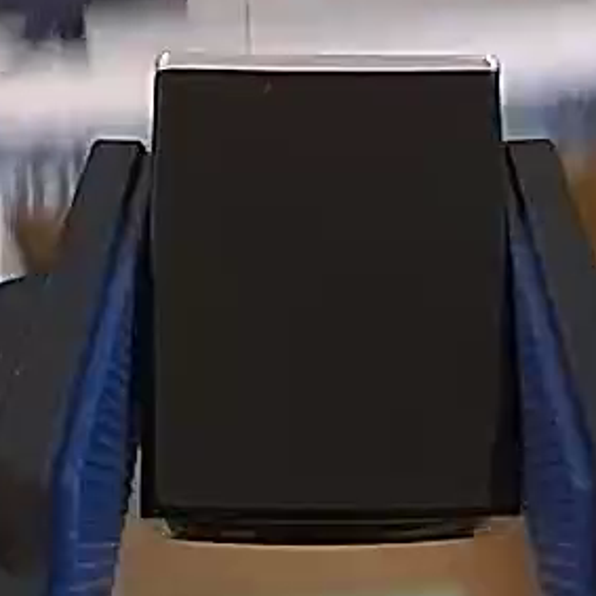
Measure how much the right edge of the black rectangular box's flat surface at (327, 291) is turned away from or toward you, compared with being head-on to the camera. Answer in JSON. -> {"direction": "none", "degrees": 0}
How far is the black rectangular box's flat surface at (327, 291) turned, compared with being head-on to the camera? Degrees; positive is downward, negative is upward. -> -12
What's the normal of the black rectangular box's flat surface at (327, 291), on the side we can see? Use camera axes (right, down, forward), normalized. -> (-0.02, -0.20, -0.98)
